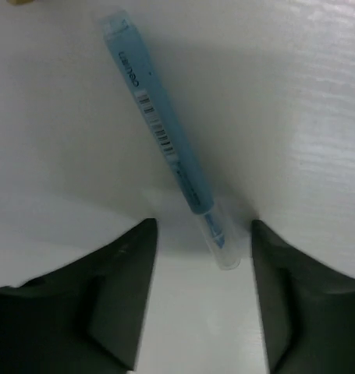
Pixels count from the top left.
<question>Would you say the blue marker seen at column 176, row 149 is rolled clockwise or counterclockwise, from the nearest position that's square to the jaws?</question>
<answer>Counterclockwise.</answer>
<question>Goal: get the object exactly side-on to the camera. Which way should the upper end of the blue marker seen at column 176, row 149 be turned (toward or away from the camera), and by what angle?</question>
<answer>Turn it away from the camera by 30°.</answer>
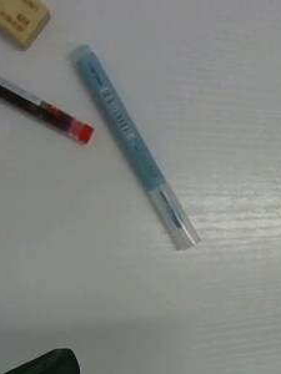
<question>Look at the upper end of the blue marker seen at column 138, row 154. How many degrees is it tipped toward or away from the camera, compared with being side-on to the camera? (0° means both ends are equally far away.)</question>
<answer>Away by 3°.</answer>
